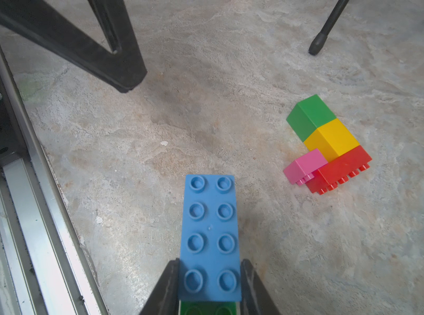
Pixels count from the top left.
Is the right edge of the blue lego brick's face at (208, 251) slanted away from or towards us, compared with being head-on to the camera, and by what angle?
2° towards us

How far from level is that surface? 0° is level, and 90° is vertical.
7°

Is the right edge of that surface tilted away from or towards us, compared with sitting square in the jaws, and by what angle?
2° towards us

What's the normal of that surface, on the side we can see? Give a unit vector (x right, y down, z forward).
(-0.02, -0.51, -0.86)

